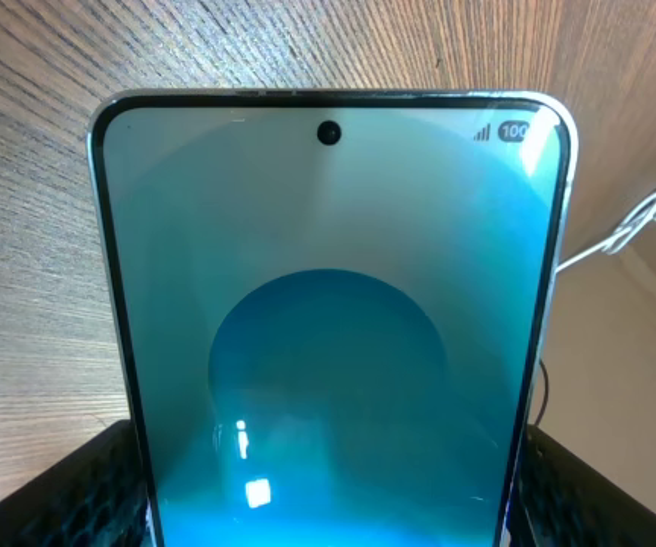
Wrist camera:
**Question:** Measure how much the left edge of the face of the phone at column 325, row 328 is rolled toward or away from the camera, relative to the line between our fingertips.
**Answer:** 0°.

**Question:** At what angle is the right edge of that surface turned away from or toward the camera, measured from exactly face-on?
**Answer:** Toward the camera by 1°.

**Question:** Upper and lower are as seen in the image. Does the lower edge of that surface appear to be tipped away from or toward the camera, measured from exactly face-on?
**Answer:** Away from the camera.

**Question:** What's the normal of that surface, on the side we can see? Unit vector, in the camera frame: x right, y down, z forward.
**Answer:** [-0.01, 0.35, -0.94]

